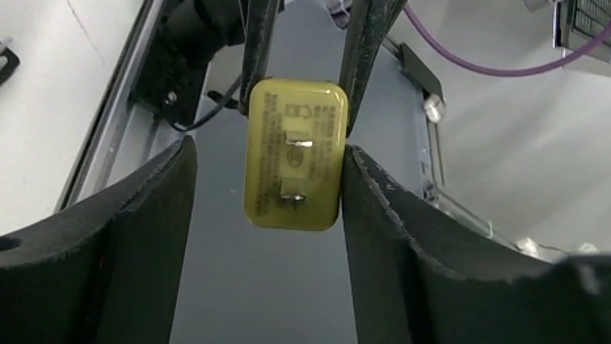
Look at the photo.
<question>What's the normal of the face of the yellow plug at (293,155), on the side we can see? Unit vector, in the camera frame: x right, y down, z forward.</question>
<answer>[0.03, 0.21, -0.98]</answer>
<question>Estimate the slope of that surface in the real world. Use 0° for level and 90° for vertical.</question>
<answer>56 degrees</answer>
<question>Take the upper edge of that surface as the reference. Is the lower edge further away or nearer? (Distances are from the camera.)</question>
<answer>further away</answer>
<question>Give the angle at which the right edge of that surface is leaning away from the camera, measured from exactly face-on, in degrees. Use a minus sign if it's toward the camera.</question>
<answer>1</answer>
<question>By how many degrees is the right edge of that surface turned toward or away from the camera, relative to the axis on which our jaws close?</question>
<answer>0 degrees</answer>
